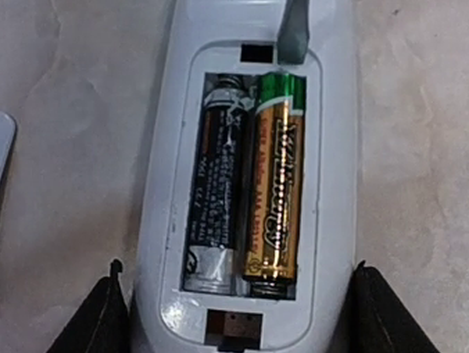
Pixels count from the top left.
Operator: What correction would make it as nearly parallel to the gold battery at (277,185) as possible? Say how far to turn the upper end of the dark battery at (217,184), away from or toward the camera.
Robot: 0°
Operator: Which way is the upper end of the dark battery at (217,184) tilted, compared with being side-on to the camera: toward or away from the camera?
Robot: Away from the camera
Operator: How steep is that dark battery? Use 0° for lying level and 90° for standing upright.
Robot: 0°
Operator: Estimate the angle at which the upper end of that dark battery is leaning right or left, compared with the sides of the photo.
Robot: 5° right
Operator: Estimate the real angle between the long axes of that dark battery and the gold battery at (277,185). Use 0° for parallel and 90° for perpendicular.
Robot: 1°
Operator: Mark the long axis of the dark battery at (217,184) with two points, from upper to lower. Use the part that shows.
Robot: (228,74) and (207,293)
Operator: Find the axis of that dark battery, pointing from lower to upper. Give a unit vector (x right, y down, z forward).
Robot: (0.08, -0.97, 0.22)
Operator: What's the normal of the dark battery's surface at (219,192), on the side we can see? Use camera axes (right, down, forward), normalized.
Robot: (-0.09, -0.23, -0.97)
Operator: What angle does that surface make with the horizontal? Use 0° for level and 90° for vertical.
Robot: 1°
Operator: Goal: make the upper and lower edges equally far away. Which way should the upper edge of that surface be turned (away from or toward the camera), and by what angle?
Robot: Turn it 11° toward the camera
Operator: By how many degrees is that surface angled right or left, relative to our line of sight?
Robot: 7° left
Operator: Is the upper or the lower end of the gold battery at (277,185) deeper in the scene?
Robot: The upper end
